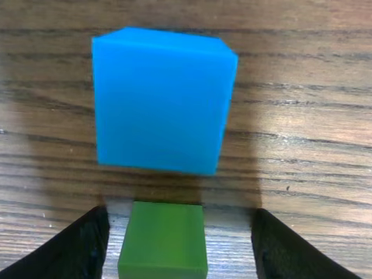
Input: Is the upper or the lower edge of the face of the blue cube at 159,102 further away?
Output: Lower.
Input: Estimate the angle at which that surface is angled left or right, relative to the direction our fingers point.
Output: Left by 1 degree.
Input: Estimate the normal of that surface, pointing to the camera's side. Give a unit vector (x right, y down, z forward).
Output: (-0.01, 0.44, -0.90)
